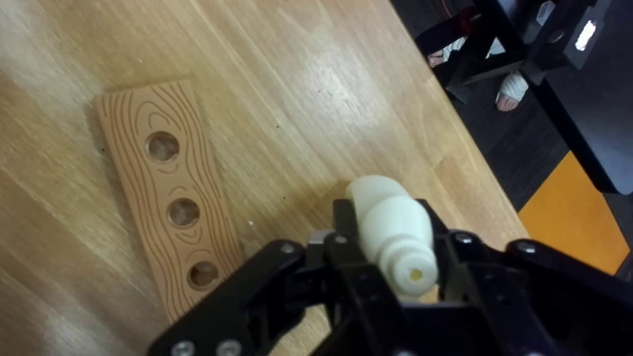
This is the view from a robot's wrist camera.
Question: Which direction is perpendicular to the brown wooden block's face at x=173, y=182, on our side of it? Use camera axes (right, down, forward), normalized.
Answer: (0.35, 0.07, -0.93)

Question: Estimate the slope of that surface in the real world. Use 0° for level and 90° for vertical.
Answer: 2 deg

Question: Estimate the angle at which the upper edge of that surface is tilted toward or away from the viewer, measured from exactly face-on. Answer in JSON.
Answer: {"direction": "toward", "degrees": 5}

